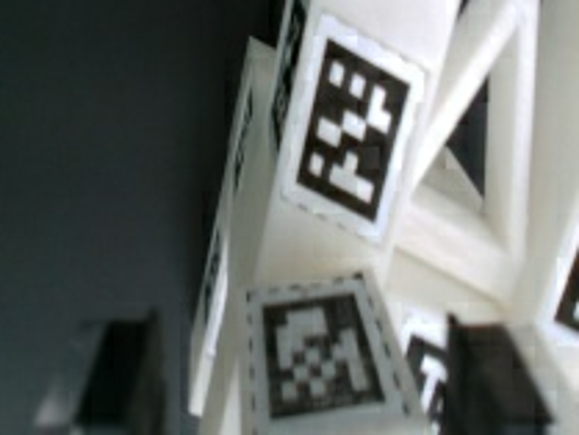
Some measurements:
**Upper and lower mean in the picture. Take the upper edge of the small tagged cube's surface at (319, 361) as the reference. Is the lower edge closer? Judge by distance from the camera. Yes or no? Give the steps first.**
Normal (right, down, forward): x=0.00, y=-0.89, z=-0.45
Result: Yes.

